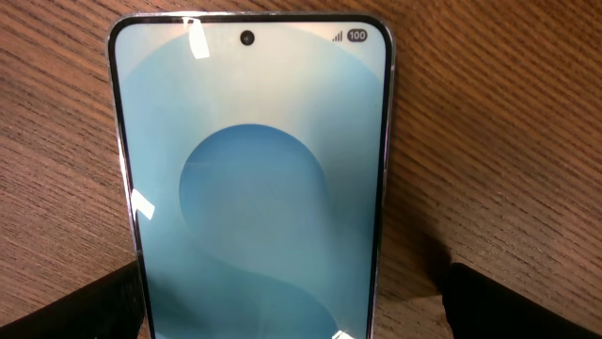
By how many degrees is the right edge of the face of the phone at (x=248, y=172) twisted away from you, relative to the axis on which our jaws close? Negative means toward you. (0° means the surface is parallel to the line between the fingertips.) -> 0
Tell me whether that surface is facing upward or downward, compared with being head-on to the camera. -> Down.
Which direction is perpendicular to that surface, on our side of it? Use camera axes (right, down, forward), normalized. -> x=0.00, y=0.20, z=-0.98
